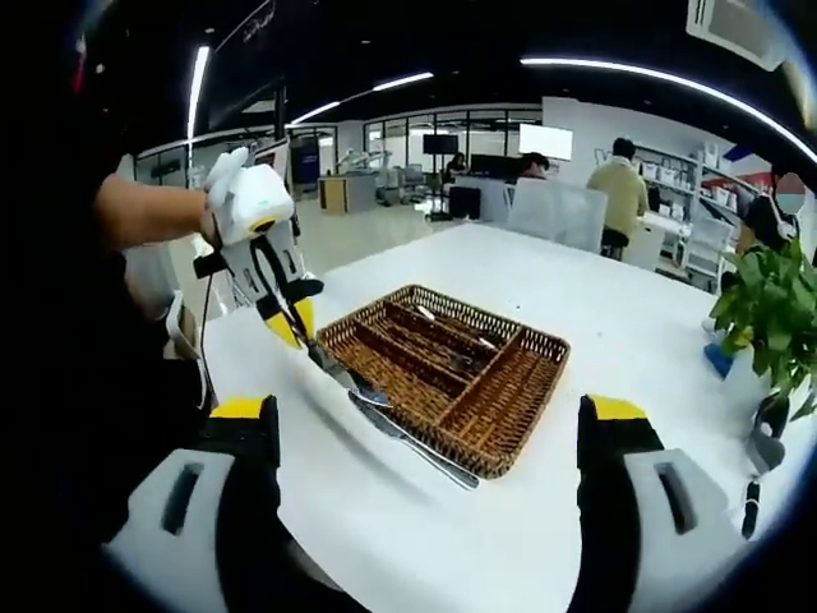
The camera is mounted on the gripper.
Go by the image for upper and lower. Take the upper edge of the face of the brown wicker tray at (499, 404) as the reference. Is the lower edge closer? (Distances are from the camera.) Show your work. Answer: Normal (right, down, forward): x=-0.04, y=-0.84, z=-0.54
Result: Yep.
